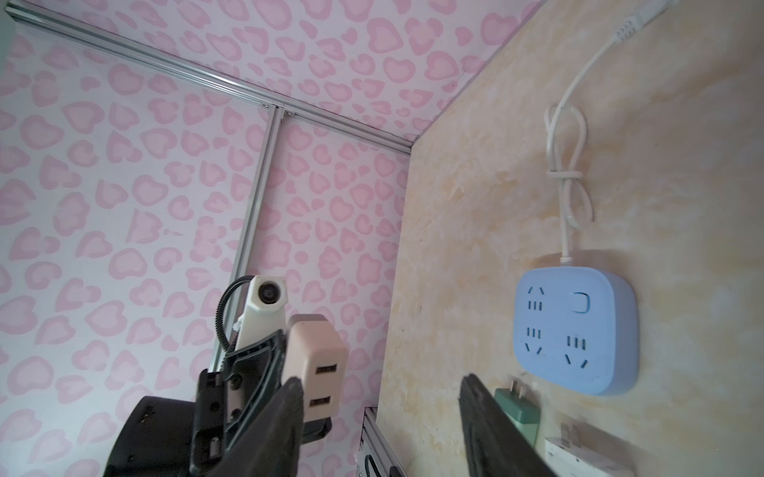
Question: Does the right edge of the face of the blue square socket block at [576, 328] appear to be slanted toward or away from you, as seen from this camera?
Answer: toward me

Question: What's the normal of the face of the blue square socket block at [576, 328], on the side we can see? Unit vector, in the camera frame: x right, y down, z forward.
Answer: (-0.94, -0.20, -0.27)

